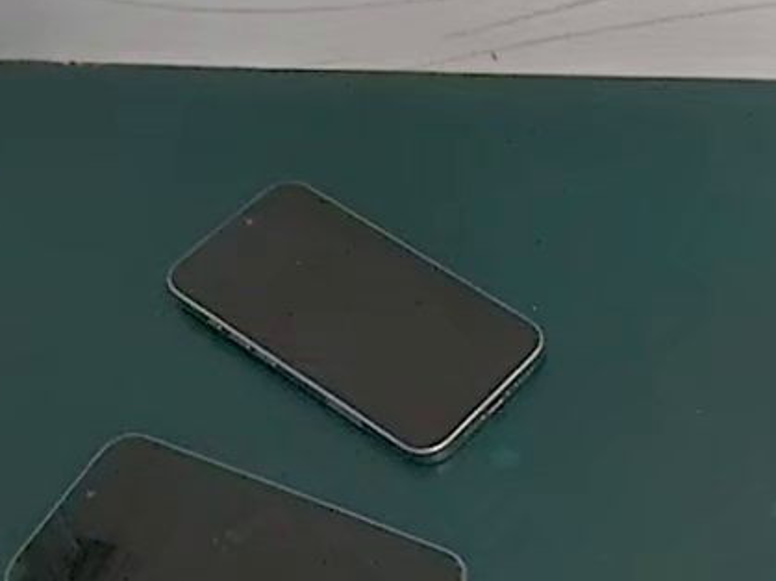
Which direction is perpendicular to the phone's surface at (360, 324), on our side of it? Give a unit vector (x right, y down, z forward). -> x=-0.20, y=-0.72, z=-0.66
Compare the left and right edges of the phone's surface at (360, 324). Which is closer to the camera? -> Right.
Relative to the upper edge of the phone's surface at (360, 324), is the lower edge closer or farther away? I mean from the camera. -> Closer.
